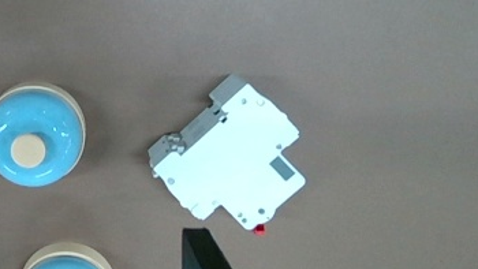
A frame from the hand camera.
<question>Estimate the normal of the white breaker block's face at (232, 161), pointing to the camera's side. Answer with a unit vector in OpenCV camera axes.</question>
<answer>(0.24, 0.27, -0.93)</answer>
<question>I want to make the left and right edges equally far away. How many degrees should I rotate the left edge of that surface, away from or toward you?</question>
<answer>turn it away from me by 14°</answer>
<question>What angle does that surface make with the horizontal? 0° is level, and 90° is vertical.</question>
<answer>1°</answer>
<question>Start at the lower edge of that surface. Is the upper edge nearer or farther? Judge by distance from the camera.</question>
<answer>nearer</answer>
